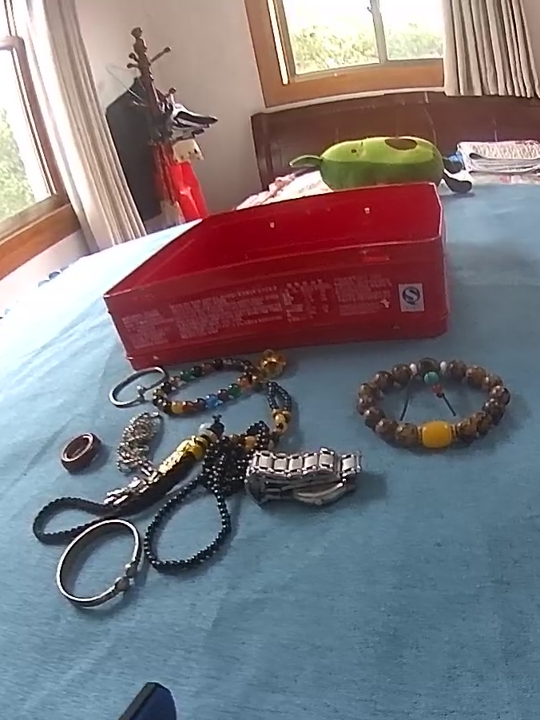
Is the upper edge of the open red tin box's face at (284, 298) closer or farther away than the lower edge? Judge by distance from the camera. Closer
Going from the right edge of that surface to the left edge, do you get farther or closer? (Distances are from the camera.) Farther
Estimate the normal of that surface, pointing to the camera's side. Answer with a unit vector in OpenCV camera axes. x=-0.25, y=0.48, z=-0.84
